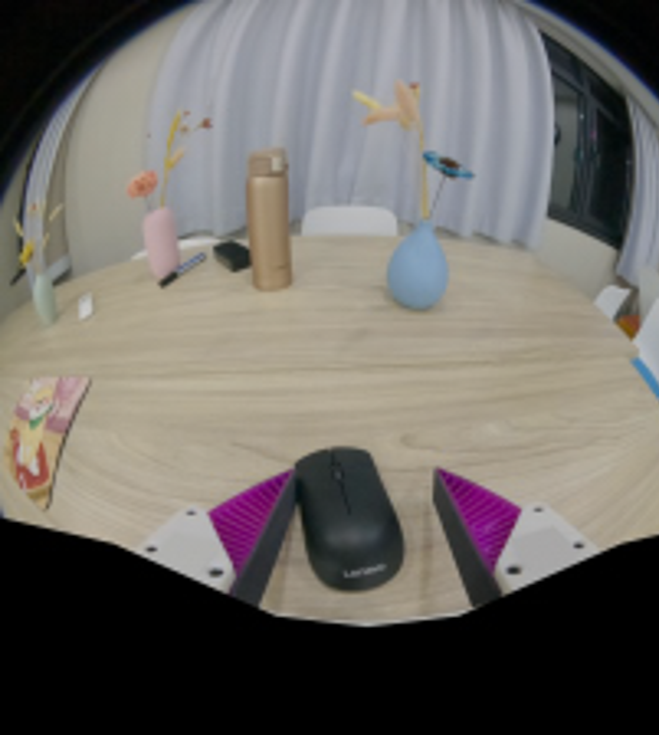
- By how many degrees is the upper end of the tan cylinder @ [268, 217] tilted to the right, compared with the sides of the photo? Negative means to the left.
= -3
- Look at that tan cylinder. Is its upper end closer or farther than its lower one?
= Closer
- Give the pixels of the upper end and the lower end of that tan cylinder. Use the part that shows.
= [267, 149] and [274, 288]
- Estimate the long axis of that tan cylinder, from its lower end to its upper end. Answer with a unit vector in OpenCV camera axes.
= x=-0.02, y=-0.75, z=-0.66
